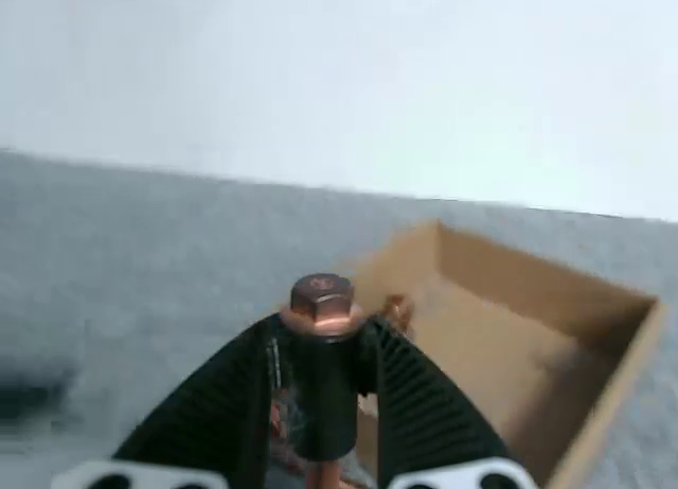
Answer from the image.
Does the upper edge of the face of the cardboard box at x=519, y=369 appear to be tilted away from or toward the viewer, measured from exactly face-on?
Away
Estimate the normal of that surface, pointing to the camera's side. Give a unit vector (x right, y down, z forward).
(-0.05, -0.86, -0.51)
